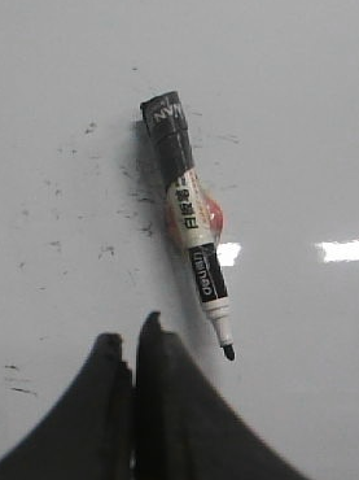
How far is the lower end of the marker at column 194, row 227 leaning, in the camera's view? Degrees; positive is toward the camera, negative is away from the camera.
0
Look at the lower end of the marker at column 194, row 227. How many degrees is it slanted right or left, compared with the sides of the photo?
16° right.
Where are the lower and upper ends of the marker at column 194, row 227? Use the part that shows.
column 231, row 359 and column 158, row 95
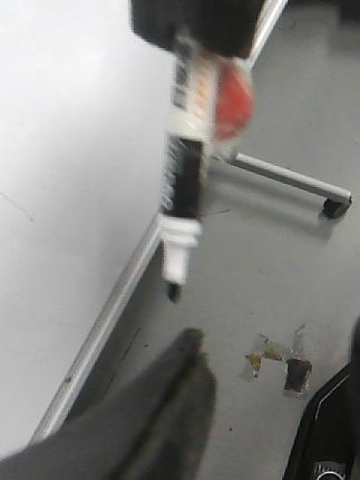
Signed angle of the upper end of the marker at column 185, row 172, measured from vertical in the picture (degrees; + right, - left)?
6
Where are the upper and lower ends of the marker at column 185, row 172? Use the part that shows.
column 200, row 37 and column 170, row 301
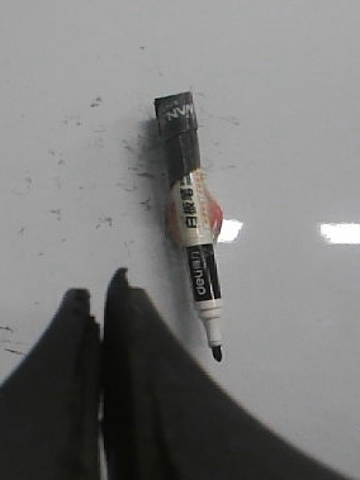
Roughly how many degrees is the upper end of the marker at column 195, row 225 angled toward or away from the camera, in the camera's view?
2° toward the camera.
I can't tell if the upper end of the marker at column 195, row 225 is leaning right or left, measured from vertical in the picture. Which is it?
Left.
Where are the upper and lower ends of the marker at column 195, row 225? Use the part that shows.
column 174, row 94 and column 218, row 360
